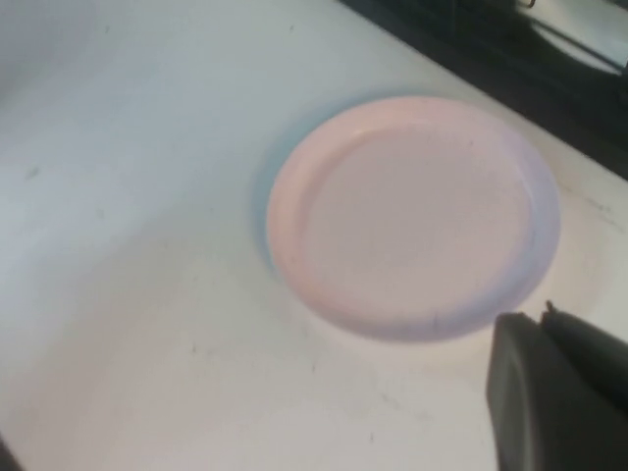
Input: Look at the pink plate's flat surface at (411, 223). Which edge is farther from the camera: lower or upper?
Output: The upper edge.
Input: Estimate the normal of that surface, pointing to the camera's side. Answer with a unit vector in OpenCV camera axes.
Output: (-0.18, -0.46, -0.87)
